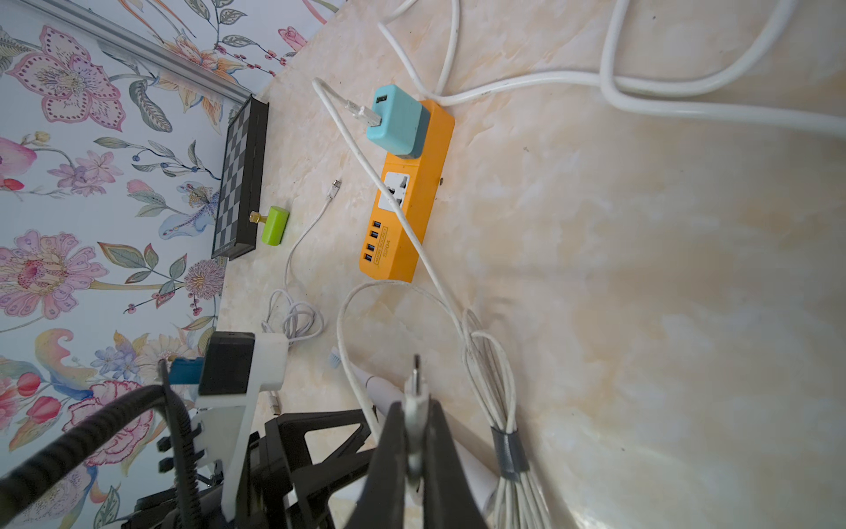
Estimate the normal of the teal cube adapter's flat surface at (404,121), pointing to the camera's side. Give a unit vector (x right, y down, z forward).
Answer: [0.71, 0.21, -0.67]
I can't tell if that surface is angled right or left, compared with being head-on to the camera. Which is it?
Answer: right
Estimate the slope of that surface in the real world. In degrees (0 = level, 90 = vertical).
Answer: 90 degrees
